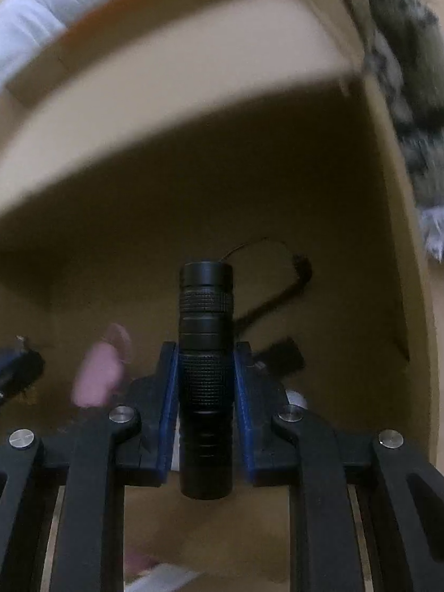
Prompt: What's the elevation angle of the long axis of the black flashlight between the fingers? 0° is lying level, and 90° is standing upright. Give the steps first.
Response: Ends: upper (206,260); lower (206,500)
Axis, lower to upper (right, down, forward): x=0.00, y=-0.99, z=0.13
Up: x=-0.41, y=-0.39, z=-0.83
Result: 16°

